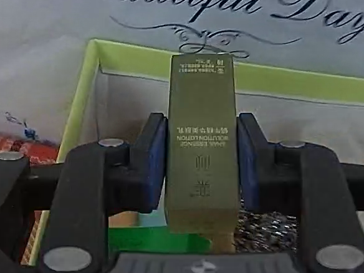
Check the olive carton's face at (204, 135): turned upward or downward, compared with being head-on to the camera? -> Upward
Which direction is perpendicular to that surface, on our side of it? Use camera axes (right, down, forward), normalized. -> (-0.03, -0.43, -0.90)
